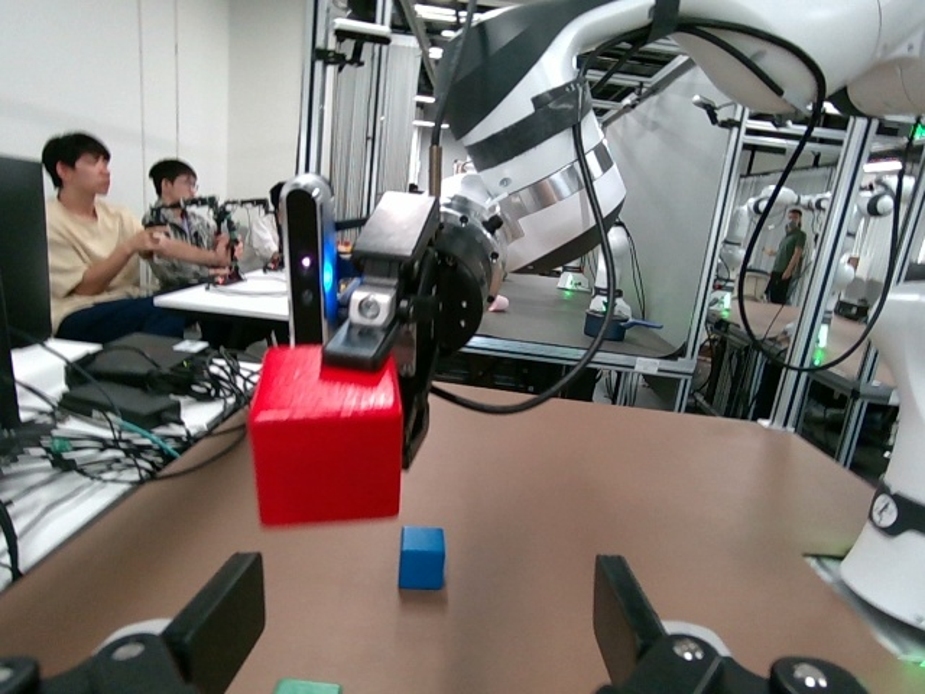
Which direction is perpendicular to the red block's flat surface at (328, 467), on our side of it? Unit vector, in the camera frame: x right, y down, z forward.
[0.09, 0.34, -0.94]

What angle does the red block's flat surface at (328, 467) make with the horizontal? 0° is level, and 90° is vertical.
84°

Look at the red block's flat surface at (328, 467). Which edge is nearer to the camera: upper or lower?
The upper edge

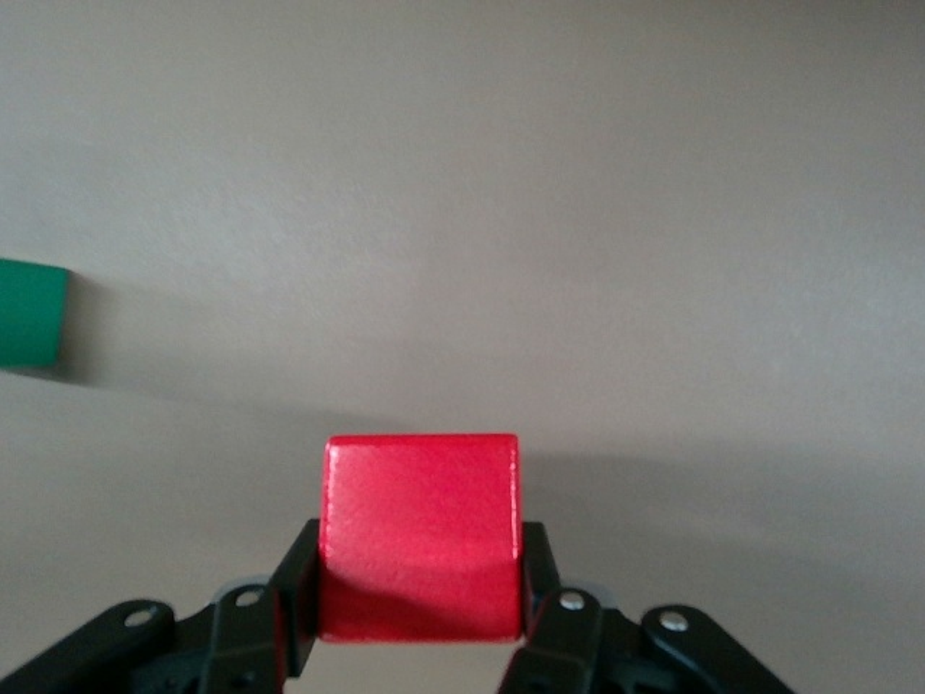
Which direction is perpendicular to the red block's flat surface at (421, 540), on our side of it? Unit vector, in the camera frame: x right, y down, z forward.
[-0.03, -0.25, -0.97]

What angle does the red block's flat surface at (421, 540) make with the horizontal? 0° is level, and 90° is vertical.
15°

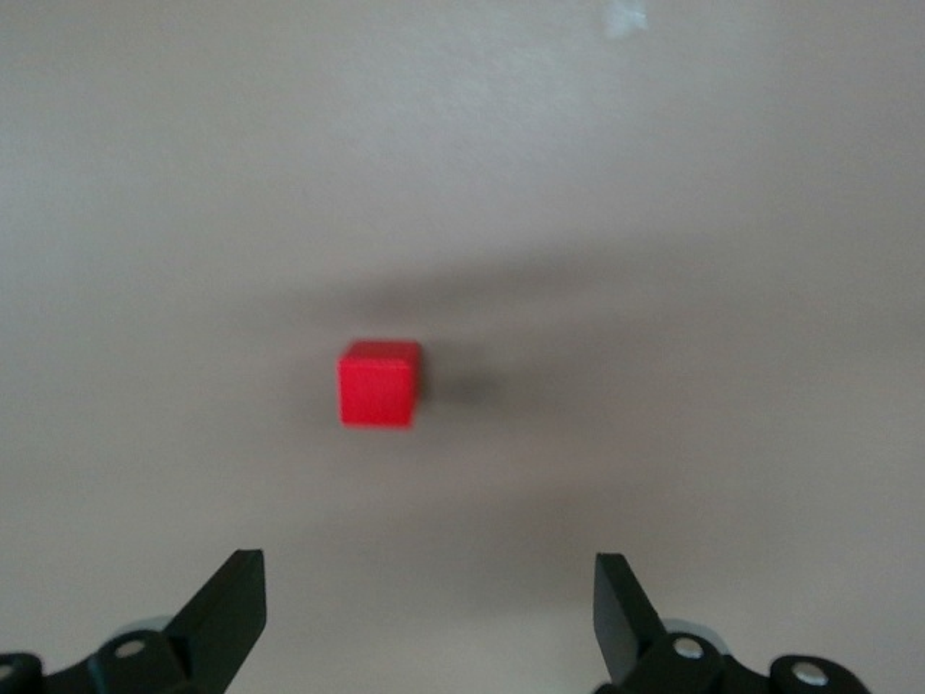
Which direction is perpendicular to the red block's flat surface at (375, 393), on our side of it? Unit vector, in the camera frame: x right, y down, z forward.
[0.00, 0.28, -0.96]

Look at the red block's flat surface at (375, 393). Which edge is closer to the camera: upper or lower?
The upper edge

